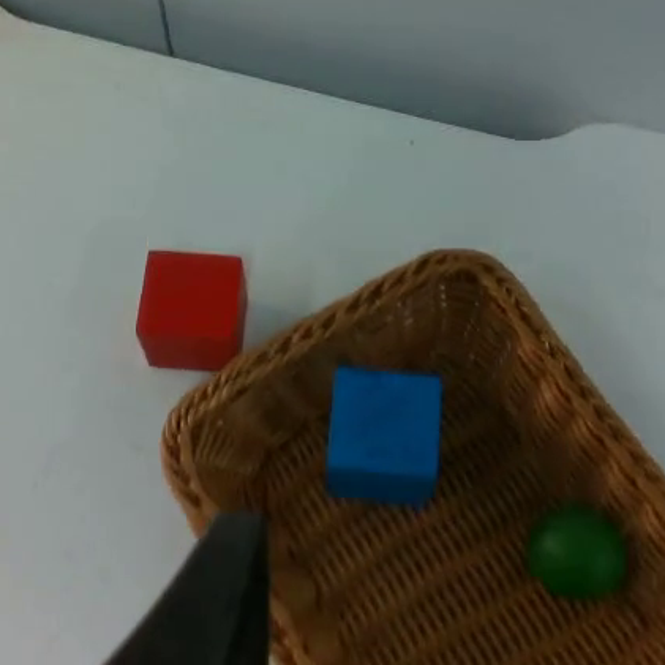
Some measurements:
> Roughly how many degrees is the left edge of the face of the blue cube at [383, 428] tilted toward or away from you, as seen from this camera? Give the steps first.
Normal (right, down, forward): x=0.00, y=-0.41, z=-0.91
Result: 3 degrees toward
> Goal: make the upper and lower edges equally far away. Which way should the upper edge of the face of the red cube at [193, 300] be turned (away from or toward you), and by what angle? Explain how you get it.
Normal (right, down, forward): x=0.01, y=-0.39, z=-0.92
Result: turn it 25 degrees toward me
